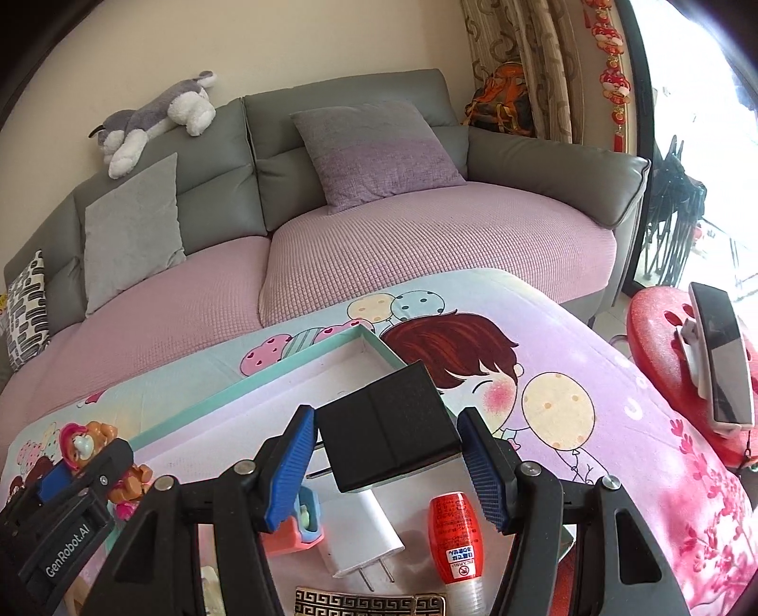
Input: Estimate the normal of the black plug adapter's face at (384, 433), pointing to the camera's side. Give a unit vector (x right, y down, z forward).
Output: [-0.18, -0.62, -0.77]
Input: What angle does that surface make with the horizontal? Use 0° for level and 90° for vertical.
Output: 17°
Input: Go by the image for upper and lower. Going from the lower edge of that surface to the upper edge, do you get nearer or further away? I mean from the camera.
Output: further away
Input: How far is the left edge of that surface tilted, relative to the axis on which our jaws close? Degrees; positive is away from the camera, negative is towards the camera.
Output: 10
